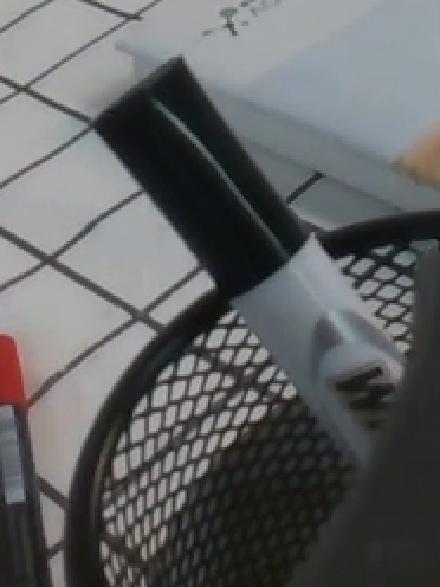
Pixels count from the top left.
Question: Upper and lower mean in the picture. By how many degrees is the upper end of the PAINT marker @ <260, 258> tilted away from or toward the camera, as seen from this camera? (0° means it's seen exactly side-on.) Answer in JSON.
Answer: {"direction": "toward", "degrees": 13}

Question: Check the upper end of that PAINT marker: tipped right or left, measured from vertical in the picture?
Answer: Left.

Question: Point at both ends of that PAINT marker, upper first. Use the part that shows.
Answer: <128, 91> and <397, 432>

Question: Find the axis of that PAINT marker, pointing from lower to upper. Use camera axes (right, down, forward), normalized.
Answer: [-0.61, -0.76, -0.22]

